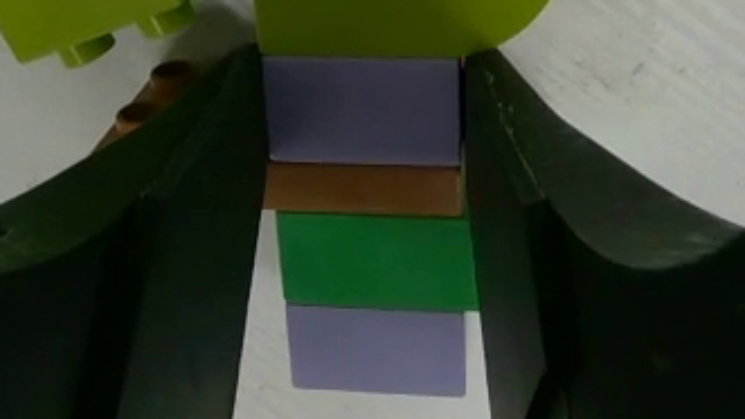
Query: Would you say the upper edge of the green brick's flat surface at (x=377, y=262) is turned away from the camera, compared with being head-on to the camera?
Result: nope
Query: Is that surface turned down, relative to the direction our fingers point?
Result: nope
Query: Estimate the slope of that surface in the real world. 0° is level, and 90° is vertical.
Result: 1°
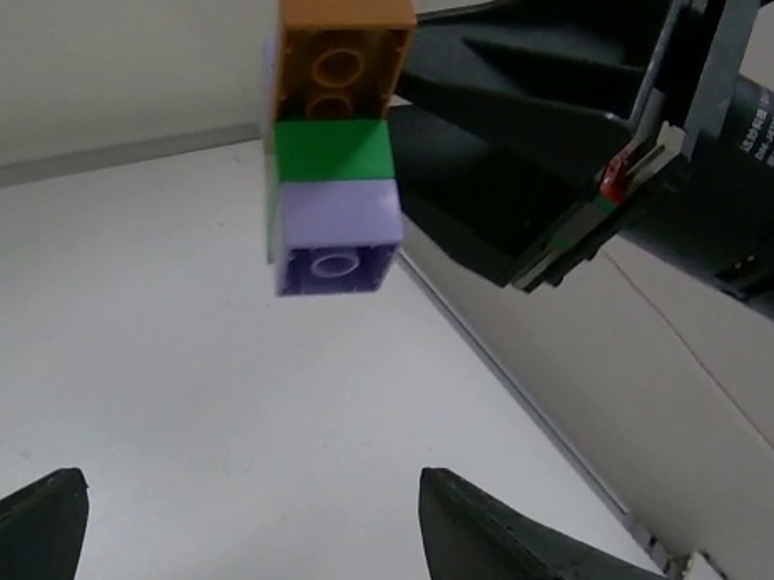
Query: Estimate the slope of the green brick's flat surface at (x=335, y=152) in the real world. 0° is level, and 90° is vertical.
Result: 35°
